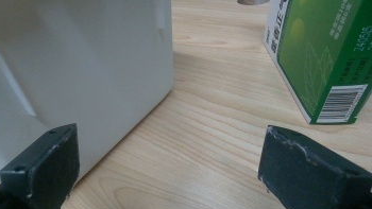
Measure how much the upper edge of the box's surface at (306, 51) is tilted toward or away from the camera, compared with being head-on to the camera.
1 degree toward
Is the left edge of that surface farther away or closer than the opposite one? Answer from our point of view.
farther away
